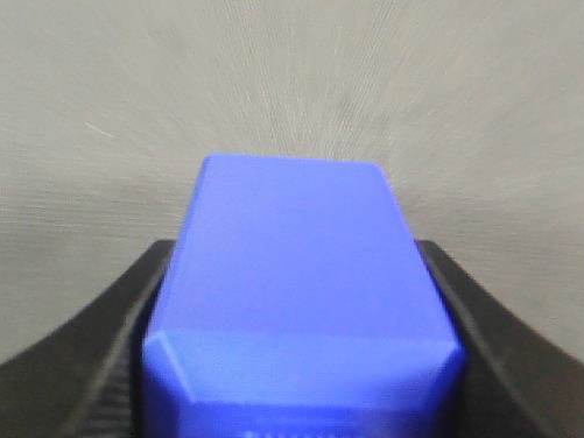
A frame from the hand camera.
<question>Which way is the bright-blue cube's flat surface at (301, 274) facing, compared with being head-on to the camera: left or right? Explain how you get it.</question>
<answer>Normal (right, down, forward): (0.08, -0.88, -0.46)
Result: right</answer>
